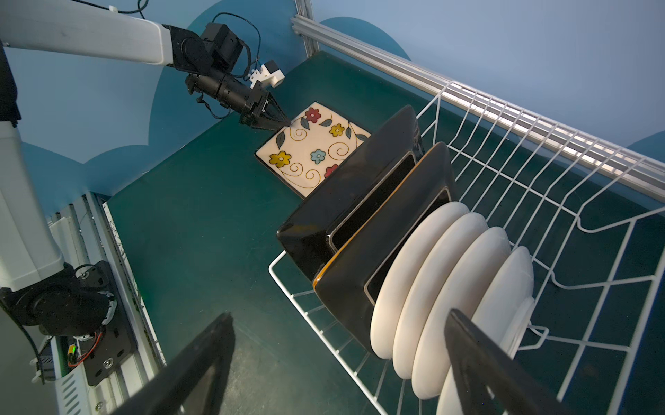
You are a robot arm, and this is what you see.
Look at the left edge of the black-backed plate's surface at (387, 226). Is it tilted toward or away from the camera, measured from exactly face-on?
toward
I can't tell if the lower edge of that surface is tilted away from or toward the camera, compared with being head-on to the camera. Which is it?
away
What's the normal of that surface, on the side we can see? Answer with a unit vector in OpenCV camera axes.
x=0.39, y=0.09, z=-0.92
